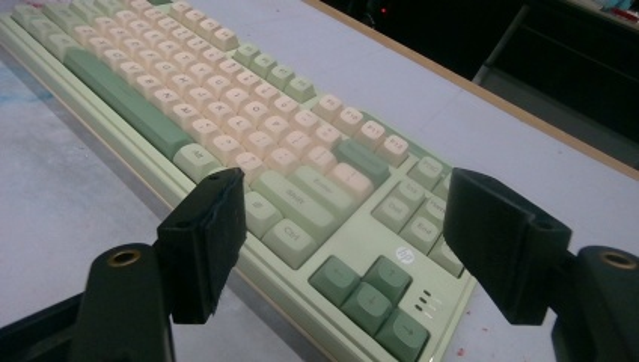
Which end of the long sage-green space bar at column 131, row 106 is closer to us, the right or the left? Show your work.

Ends: right column 183, row 151; left column 67, row 51
Axis, left to right (right, down, forward): [0.76, 0.57, -0.30]
Result: Right

